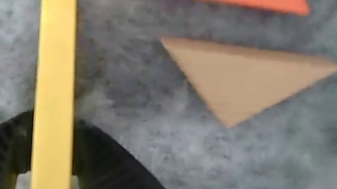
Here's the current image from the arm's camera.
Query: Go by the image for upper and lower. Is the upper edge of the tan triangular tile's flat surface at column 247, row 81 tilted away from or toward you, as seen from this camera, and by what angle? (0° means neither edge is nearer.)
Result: 31 degrees toward
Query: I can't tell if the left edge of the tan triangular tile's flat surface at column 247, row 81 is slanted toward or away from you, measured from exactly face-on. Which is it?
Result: Toward
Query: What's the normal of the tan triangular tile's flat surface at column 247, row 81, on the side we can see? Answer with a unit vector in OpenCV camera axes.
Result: x=0.16, y=0.52, z=-0.84
